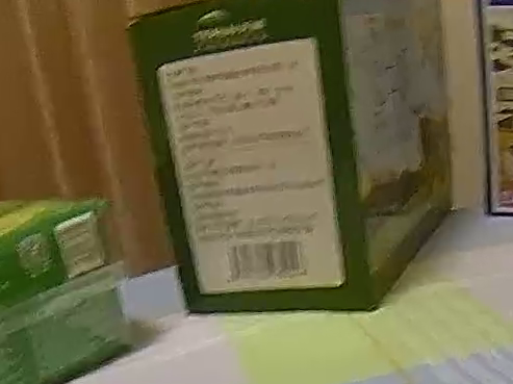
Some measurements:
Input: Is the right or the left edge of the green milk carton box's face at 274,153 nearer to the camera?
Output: The right edge
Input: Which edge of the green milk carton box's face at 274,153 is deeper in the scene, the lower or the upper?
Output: The lower edge
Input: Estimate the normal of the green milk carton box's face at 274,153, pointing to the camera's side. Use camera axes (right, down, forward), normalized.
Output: x=-0.37, y=0.23, z=-0.90
